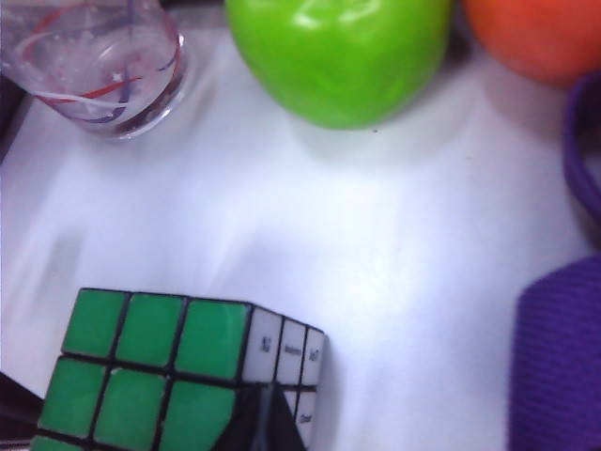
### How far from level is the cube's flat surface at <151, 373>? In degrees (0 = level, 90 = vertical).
2 deg

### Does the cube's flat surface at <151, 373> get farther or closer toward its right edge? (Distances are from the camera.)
closer

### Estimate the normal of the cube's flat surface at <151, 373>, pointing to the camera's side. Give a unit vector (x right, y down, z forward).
x=-0.31, y=-0.33, z=-0.89

